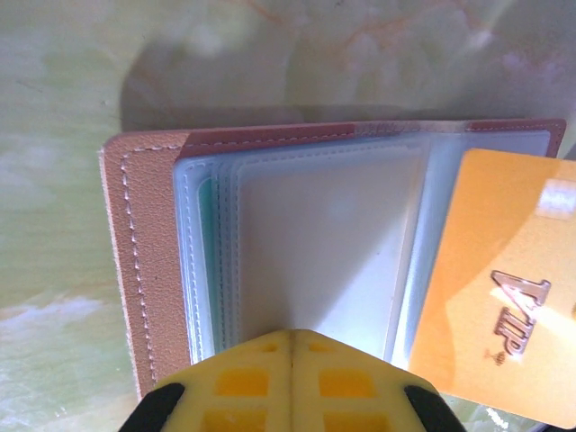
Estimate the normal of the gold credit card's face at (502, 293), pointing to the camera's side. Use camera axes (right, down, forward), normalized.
(-0.36, 0.23, -0.90)
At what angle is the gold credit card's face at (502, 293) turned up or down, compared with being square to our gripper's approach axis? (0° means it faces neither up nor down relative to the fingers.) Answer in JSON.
{"direction": "up", "degrees": 15}
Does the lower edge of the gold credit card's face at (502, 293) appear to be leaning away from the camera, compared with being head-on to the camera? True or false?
True.
